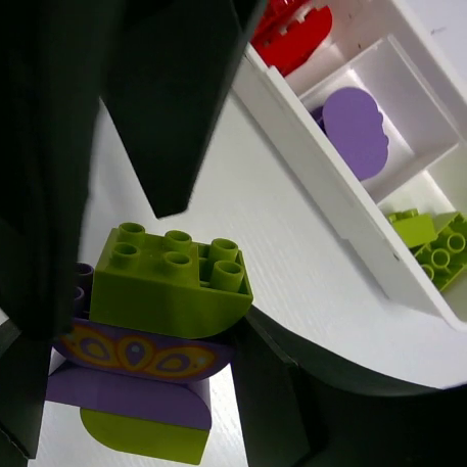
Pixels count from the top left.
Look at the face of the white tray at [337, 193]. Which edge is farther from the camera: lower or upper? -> Lower
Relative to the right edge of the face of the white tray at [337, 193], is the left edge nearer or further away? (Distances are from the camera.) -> Further away
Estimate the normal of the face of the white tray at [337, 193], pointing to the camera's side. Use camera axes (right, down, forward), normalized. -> [-0.79, 0.59, -0.15]
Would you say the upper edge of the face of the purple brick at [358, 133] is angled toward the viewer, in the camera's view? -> No
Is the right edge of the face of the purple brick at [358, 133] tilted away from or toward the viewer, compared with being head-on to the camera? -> Away
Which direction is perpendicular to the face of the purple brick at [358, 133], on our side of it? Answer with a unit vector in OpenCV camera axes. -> [0.25, -0.10, -0.96]
